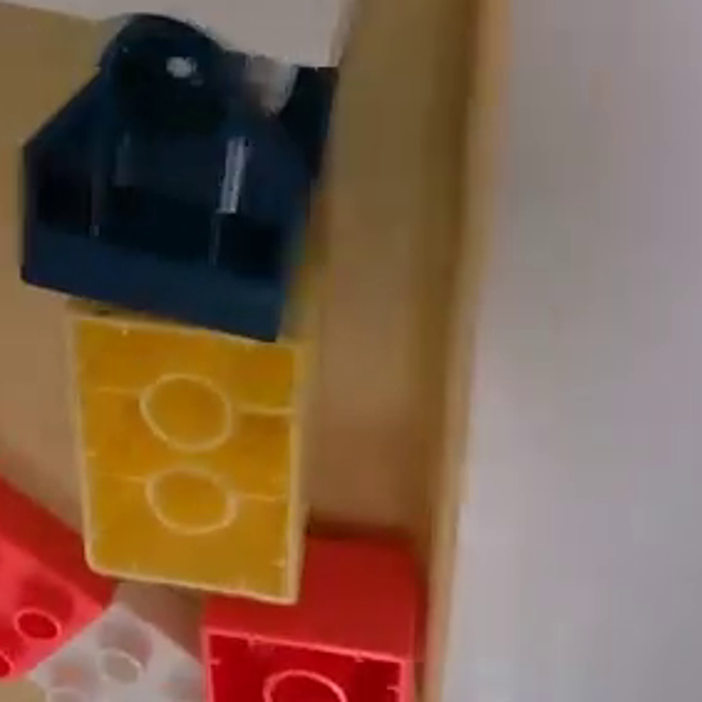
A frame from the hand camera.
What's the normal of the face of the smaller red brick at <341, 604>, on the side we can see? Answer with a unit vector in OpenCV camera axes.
[0.12, -0.79, -0.60]
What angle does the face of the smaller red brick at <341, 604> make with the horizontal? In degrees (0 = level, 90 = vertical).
89 degrees.
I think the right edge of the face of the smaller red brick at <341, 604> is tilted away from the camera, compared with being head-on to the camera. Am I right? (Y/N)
Y
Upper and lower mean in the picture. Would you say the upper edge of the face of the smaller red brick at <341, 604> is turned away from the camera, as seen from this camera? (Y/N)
Y
